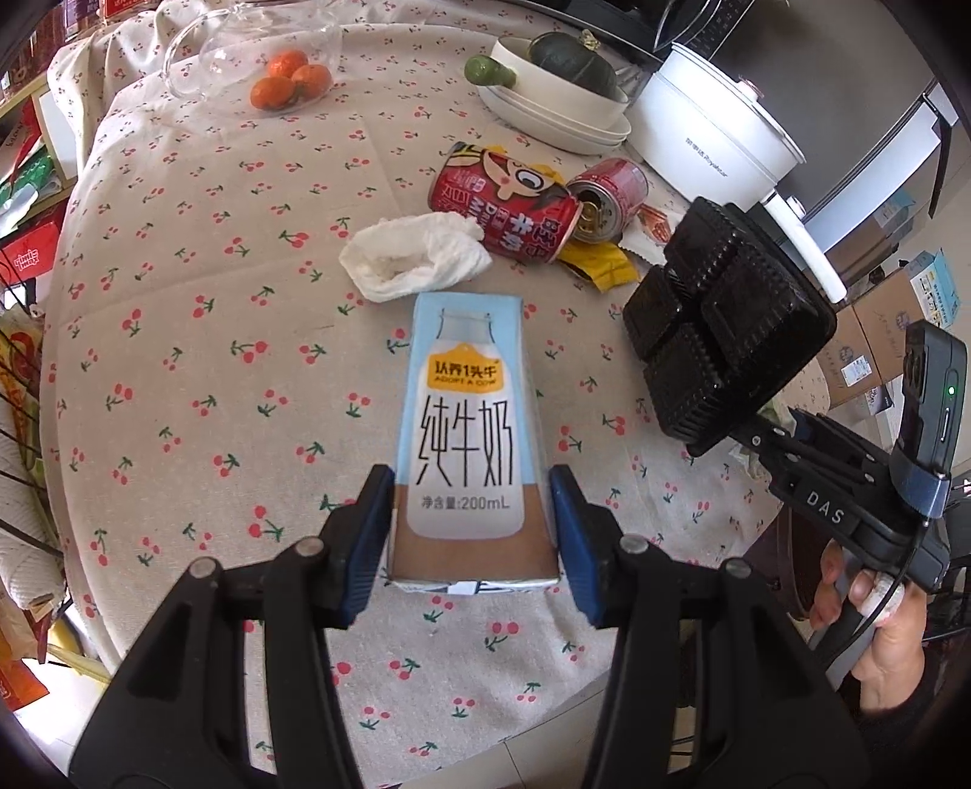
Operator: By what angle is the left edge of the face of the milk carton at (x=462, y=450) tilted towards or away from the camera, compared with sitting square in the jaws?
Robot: Towards by 5 degrees.
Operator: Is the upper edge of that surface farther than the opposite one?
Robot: Yes.
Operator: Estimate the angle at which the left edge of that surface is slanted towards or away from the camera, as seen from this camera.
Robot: Towards by 6 degrees.
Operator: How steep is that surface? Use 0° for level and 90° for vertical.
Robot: 17 degrees.
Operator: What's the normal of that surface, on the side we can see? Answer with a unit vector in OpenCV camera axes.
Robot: (0.14, -0.55, -0.82)
